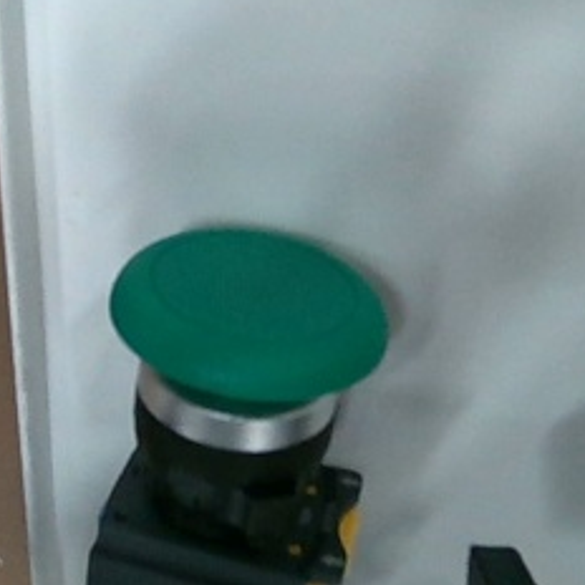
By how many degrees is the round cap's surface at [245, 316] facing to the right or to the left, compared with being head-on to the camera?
9 deg to the right
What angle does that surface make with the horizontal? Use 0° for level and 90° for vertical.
68 deg
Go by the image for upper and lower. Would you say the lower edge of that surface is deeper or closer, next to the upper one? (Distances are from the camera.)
closer
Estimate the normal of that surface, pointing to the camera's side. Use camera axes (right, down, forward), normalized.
[0.15, -0.65, -0.74]
